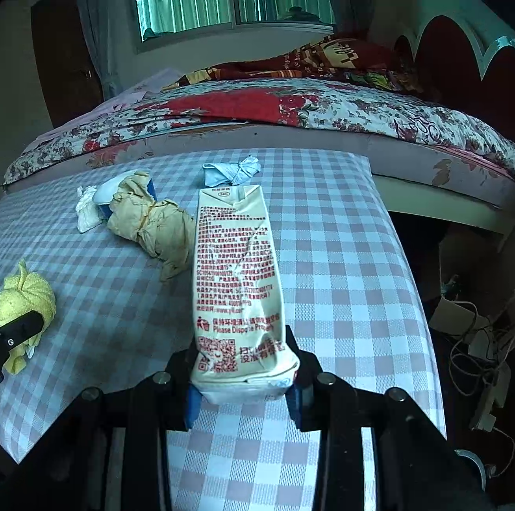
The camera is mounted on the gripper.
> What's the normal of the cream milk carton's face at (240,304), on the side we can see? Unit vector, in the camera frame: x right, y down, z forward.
x=-0.06, y=-0.66, z=-0.75
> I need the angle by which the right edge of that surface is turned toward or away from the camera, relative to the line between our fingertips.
Toward by 7 degrees
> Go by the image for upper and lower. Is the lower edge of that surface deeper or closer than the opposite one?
Closer
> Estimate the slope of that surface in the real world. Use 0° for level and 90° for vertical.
3 degrees
